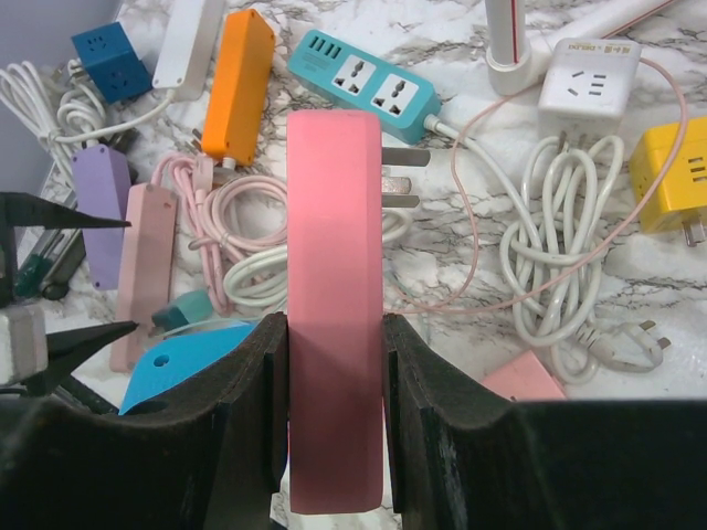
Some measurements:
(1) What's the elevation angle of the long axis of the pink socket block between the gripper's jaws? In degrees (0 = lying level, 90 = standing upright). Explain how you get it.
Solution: Ends: upper column 338, row 110; lower column 334, row 513
Axis, lower to upper (right, down, forward): (0.01, -1.00, 0.06)
Up: (-0.37, -0.18, -0.91)
Result: 7 degrees.
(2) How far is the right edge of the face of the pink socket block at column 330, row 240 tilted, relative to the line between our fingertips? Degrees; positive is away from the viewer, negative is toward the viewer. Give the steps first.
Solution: Normal (right, down, forward): (0.02, -0.09, -1.00)
Line between the fingertips: (1.00, -0.01, -0.01)
Result: 2
